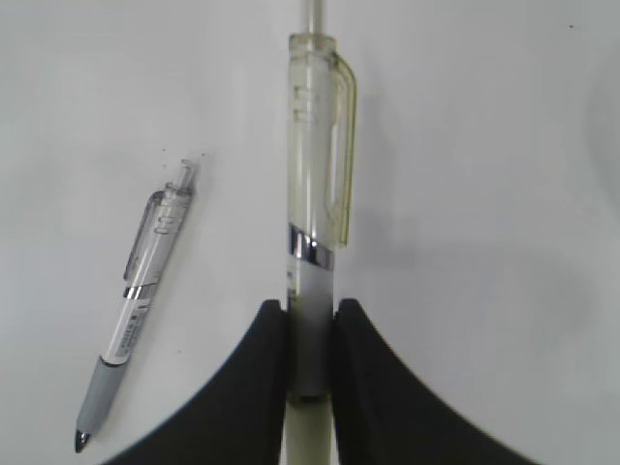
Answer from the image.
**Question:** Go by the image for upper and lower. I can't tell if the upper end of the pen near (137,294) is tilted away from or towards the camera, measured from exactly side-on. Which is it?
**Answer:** towards

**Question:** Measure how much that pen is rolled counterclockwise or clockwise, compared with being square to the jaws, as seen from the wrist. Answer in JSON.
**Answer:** {"direction": "clockwise", "degrees": 22}

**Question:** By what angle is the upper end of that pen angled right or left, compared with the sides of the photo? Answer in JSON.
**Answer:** {"direction": "right", "degrees": 19}

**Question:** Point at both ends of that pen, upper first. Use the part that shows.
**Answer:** (183,159) and (82,453)

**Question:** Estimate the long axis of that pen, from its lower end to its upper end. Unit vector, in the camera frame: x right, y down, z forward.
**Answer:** [0.38, -0.88, -0.27]

